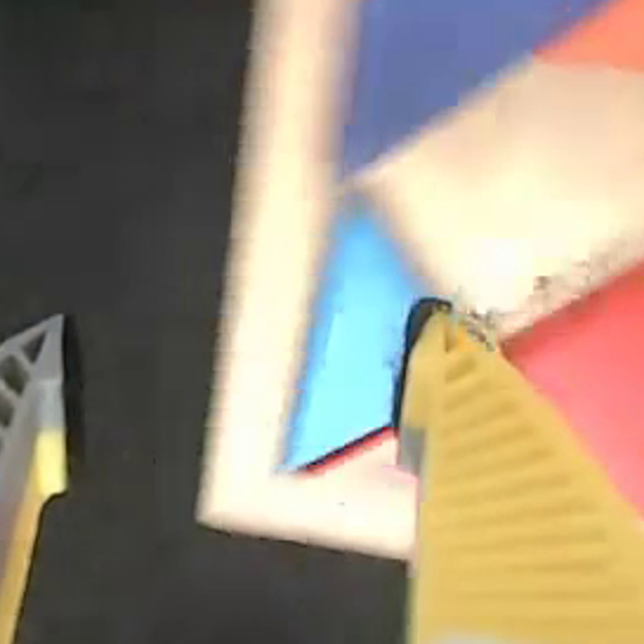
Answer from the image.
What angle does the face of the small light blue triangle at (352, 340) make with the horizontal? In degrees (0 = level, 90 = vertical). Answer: 2 degrees.
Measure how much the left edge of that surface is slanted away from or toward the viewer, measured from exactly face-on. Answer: Toward by 3 degrees.
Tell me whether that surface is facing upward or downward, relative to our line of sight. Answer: Down.
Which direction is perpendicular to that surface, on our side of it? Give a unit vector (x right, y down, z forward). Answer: x=0.02, y=0.45, z=-0.90
